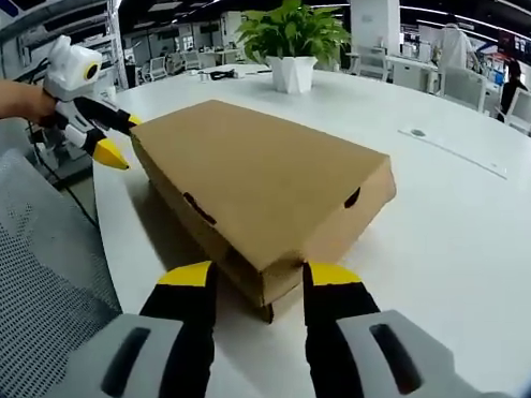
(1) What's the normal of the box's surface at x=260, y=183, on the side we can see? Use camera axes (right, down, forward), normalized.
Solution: x=-0.06, y=-0.75, z=-0.66
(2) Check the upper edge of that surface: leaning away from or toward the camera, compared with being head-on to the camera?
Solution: away from the camera
